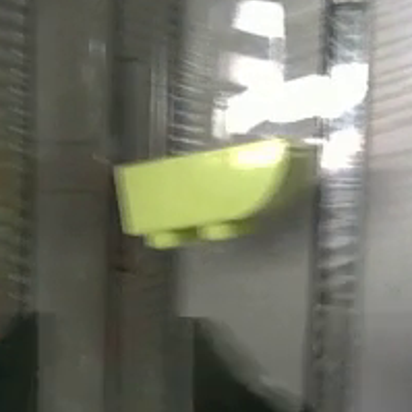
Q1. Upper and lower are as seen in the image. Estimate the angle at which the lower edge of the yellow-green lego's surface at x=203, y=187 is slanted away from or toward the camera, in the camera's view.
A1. 2 deg toward

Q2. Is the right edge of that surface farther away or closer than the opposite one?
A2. closer

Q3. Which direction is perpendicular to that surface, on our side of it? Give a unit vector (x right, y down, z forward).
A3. [-0.33, -0.02, -0.94]

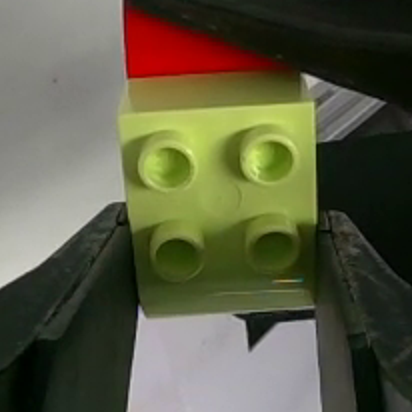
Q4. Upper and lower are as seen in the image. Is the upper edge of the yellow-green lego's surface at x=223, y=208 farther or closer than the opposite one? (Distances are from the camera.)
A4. closer

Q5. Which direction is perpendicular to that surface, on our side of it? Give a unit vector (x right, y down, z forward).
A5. [-0.01, 0.45, -0.89]

